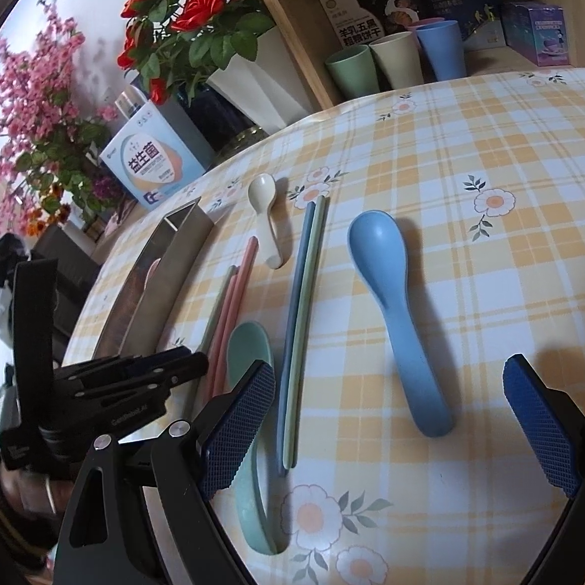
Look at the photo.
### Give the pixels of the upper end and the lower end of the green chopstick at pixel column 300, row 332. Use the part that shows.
column 323, row 196 and column 288, row 469

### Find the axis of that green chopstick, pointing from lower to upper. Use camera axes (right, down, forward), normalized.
x=0.16, y=-0.82, z=0.55

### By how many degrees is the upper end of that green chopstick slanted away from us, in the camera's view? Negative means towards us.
32

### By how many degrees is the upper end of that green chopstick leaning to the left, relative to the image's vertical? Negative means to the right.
-7

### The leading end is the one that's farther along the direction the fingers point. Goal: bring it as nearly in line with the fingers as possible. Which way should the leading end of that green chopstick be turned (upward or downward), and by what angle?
Turn it 39° down.

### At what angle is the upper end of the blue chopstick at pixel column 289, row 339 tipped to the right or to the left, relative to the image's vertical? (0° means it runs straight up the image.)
7° right.

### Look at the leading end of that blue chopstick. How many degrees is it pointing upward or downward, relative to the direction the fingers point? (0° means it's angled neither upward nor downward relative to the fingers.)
38° up.

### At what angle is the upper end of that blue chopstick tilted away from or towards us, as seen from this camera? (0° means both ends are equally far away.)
32° away.

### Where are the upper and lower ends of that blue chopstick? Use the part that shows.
column 312, row 201 and column 278, row 476

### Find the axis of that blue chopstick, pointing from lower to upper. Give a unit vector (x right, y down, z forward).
x=0.13, y=-0.81, z=0.57

